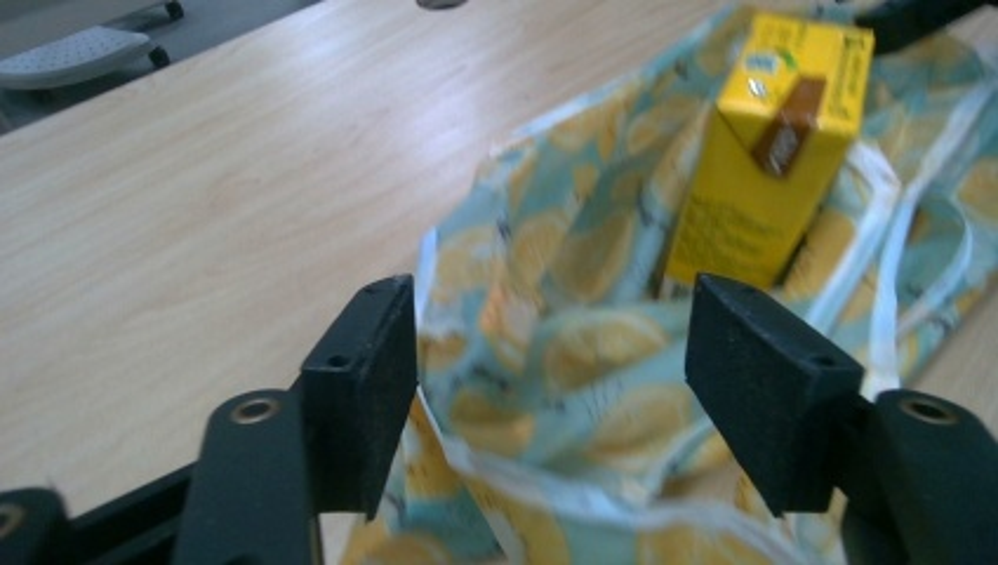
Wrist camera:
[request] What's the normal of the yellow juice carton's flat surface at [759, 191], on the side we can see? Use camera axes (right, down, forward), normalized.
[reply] x=-0.44, y=0.72, z=-0.54
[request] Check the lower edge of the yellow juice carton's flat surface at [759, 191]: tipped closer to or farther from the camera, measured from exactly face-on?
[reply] farther
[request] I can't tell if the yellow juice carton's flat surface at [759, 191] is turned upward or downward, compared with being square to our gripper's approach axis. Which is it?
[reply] down
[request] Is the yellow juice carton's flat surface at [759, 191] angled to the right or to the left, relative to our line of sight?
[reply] left
